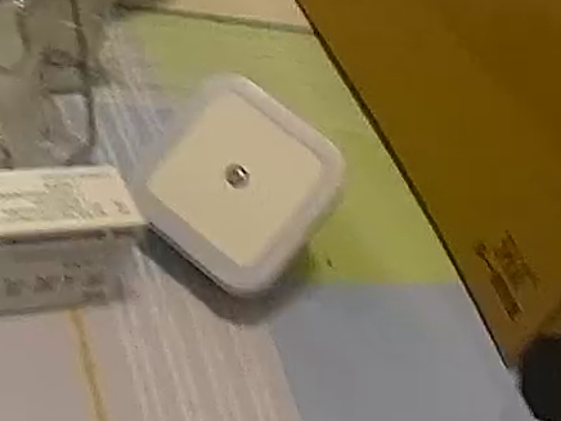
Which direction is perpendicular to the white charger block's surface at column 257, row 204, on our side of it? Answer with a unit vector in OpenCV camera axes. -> (0.05, -0.25, -0.97)
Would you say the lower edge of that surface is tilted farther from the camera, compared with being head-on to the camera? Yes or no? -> no
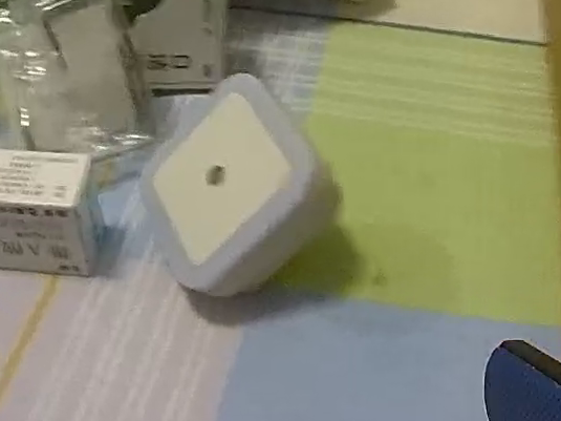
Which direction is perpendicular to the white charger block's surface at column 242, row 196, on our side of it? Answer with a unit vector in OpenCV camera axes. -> (-0.56, -0.28, -0.77)
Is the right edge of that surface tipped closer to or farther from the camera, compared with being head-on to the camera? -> closer
